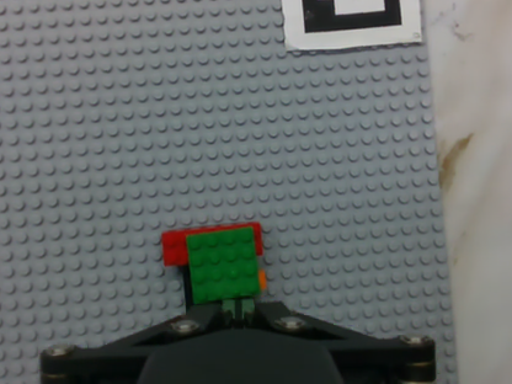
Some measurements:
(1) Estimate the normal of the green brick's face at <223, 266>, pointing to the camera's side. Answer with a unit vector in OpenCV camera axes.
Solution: x=0.07, y=-0.03, z=-1.00
